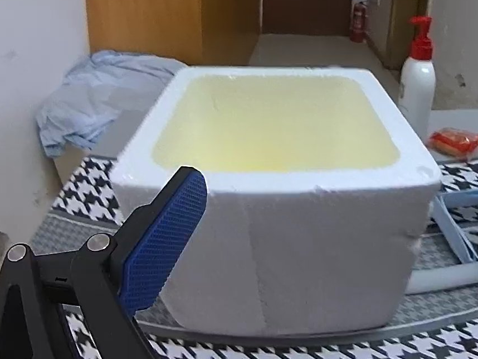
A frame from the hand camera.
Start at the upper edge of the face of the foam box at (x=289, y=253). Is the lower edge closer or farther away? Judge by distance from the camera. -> Farther away
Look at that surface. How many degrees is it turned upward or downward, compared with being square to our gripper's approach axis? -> 5 degrees down
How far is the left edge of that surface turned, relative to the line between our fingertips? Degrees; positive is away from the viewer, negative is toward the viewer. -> -11
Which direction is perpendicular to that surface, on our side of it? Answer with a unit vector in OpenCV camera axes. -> (-0.07, 0.62, -0.78)
